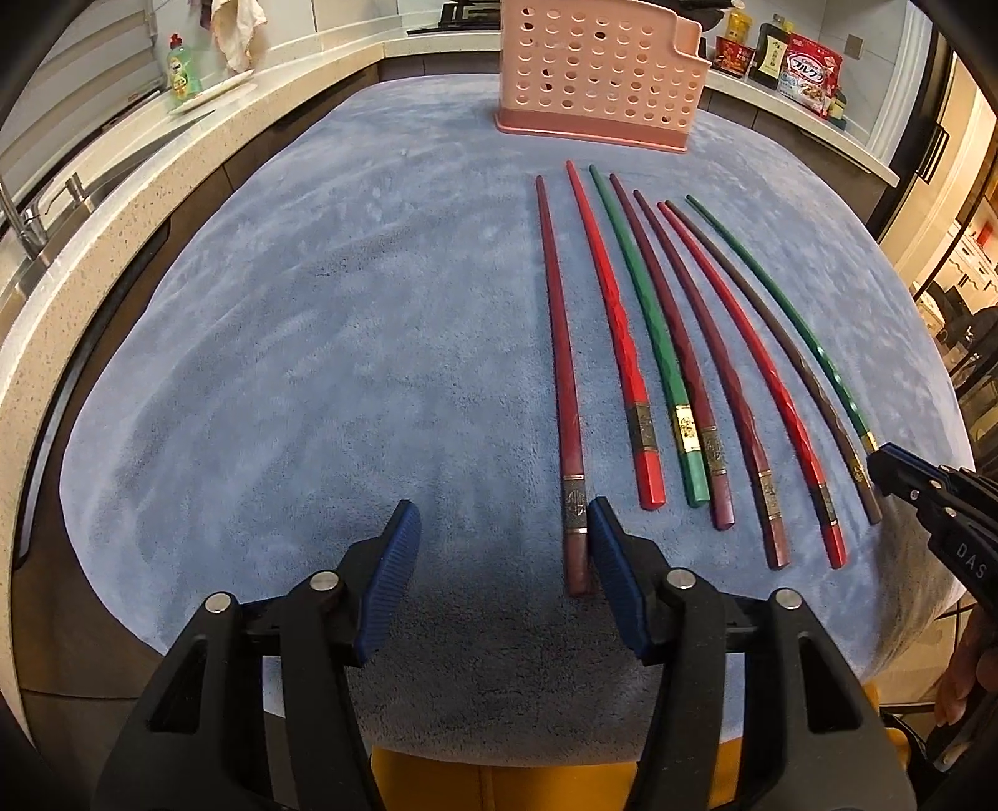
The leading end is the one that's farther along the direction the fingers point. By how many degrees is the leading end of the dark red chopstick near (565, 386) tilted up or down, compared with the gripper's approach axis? Up by 46°
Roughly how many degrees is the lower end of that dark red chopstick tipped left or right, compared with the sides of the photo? Right by 5°
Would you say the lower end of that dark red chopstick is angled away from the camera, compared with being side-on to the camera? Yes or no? No
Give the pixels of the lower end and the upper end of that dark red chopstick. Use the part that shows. (577, 597) and (539, 176)
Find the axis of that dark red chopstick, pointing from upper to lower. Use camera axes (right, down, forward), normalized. x=-0.01, y=0.88, z=-0.48
